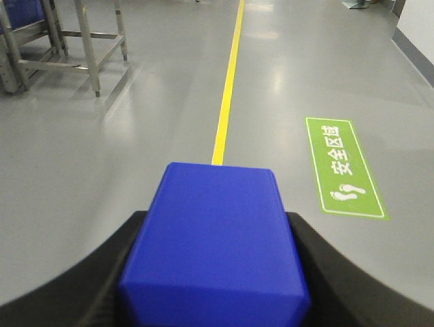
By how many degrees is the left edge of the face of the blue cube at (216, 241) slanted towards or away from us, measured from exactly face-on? 5 degrees towards
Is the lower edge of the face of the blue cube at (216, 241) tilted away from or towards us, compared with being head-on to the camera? towards
